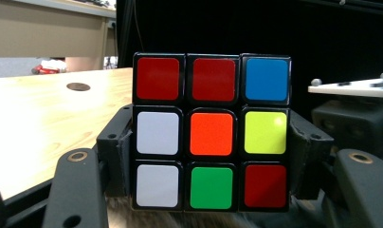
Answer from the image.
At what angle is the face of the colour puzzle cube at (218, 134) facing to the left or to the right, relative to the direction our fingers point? to the left by 3°
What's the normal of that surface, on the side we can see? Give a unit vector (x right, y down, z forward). [0.00, 0.03, -1.00]
